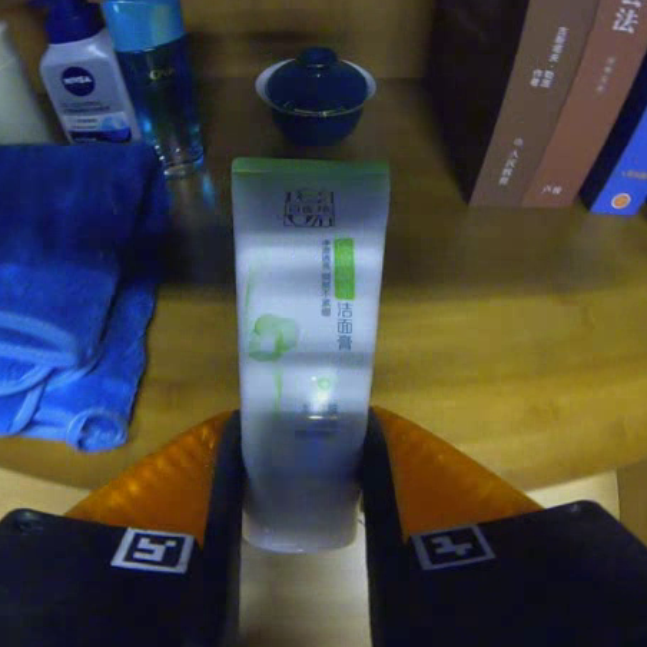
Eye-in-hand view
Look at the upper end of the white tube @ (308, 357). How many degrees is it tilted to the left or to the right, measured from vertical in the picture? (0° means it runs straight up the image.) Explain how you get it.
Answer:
Ends: upper (321, 158); lower (292, 552)
Result: right by 4°
